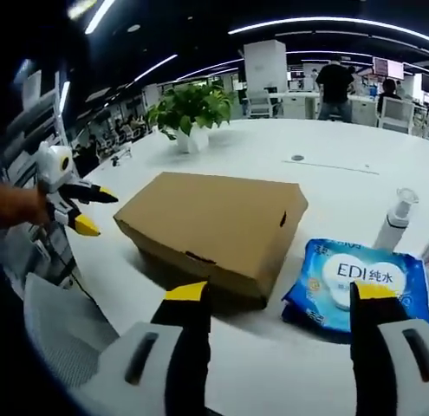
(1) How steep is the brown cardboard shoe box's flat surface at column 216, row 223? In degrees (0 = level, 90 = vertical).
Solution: 2 degrees.
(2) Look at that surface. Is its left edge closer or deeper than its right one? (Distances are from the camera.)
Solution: Deeper.
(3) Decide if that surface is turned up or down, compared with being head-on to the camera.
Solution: Up.
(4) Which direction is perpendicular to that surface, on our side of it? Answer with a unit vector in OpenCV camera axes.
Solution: x=-0.29, y=-0.75, z=-0.59
